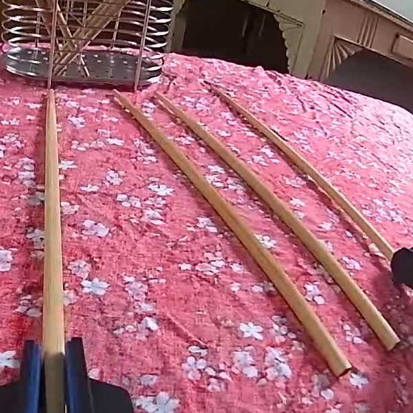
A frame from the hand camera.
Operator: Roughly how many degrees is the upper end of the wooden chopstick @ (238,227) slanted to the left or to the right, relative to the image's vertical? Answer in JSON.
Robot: {"direction": "left", "degrees": 39}
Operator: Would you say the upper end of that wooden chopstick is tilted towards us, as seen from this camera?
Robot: No
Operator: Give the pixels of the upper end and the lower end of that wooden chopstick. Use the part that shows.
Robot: (114,91) and (345,373)
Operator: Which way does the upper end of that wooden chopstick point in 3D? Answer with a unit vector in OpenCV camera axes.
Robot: [-0.49, -0.59, 0.64]
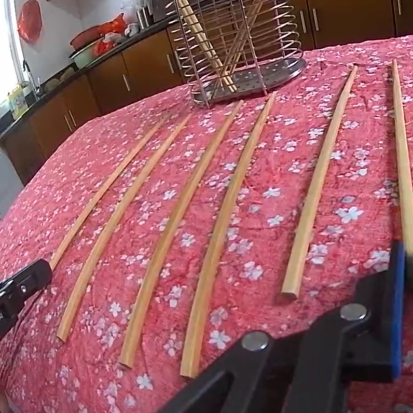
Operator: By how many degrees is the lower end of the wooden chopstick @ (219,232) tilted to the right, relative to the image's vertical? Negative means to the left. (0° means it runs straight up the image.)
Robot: -17
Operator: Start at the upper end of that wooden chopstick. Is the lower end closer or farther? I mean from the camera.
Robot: Closer
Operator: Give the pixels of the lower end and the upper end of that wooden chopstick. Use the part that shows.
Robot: (189,377) and (275,92)
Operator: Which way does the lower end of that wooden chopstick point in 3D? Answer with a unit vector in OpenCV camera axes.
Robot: [-0.30, 0.67, -0.68]
